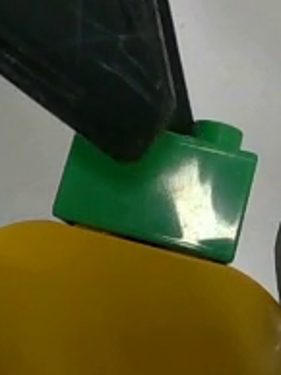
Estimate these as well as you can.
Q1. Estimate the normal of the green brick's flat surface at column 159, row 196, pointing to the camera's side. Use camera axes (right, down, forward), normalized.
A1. (-0.05, -0.17, -0.98)

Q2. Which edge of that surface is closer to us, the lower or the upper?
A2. lower

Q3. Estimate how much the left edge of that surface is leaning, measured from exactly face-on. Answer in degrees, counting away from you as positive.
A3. 1

